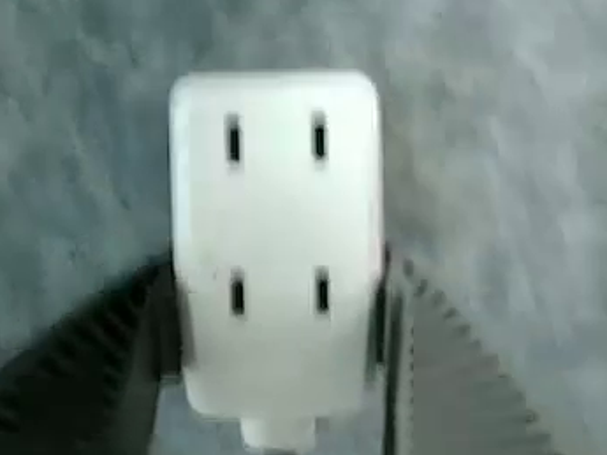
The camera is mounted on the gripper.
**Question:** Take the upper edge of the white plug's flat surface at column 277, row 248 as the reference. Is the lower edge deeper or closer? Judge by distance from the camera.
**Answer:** Deeper.

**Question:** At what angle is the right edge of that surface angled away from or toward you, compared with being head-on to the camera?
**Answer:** 0 degrees.

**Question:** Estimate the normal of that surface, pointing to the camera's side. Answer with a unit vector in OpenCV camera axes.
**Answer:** x=0.03, y=0.27, z=-0.96

